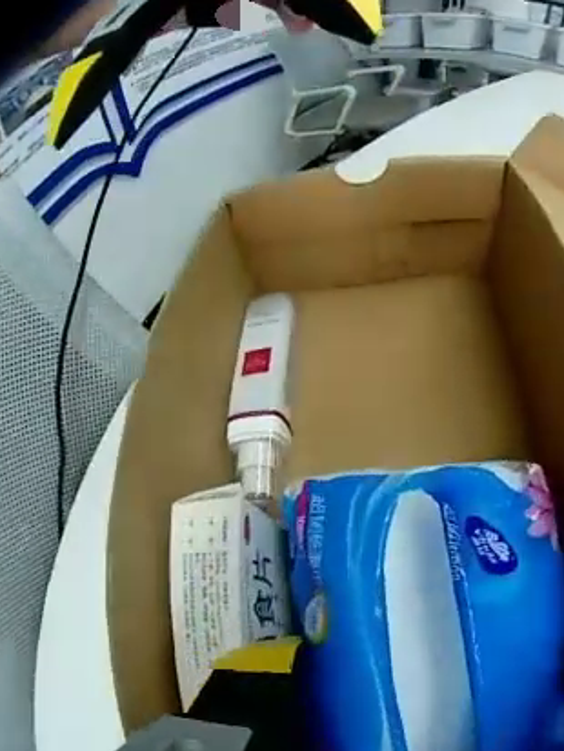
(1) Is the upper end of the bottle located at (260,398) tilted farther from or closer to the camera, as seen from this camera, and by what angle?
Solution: Farther from the camera by 30 deg
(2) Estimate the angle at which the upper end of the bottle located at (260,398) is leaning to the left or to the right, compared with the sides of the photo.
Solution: To the right by 5 deg
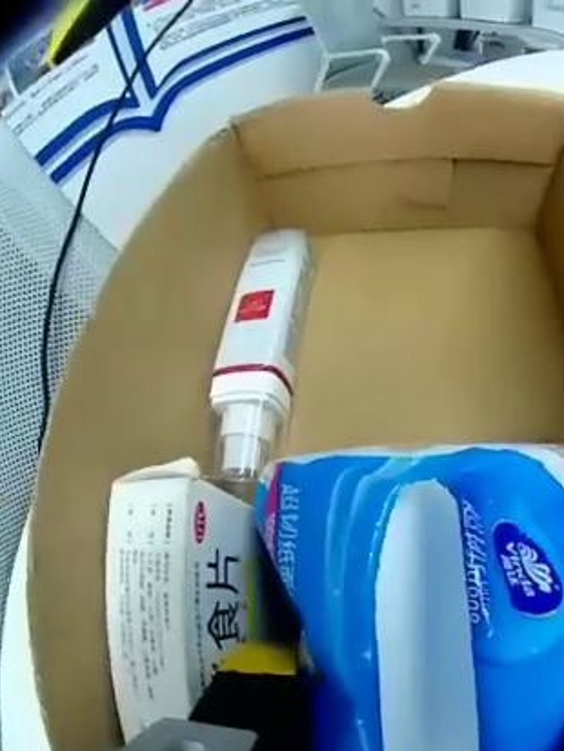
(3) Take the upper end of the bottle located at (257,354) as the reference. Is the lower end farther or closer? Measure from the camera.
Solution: Closer
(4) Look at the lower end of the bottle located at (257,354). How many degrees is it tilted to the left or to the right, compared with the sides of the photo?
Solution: To the left by 10 deg
